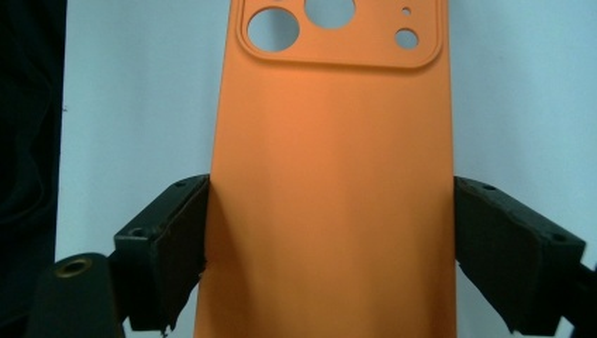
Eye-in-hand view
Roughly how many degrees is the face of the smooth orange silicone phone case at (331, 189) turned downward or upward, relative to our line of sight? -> Up by 5°
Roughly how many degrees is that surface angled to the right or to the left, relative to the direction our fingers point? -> Left by 1°
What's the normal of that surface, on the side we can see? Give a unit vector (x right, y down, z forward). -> (0.00, -0.15, -0.99)
